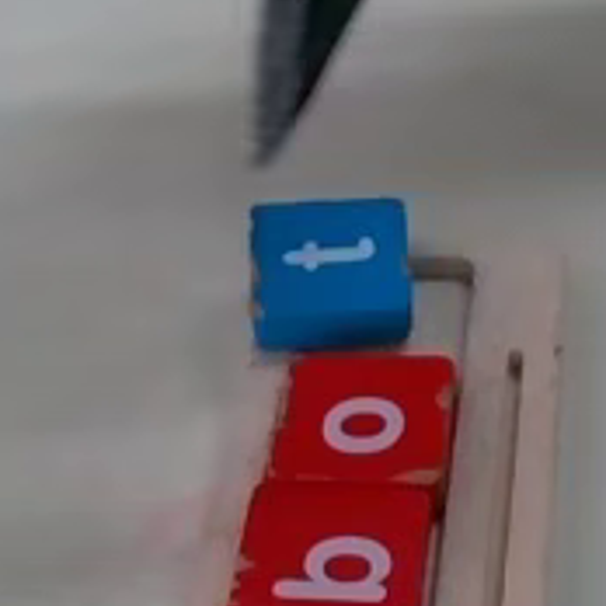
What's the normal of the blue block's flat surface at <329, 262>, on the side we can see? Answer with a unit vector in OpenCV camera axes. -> x=-0.17, y=-0.60, z=-0.78
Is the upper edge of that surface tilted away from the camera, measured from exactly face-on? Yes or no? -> Yes
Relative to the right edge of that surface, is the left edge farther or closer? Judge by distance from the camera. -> Farther
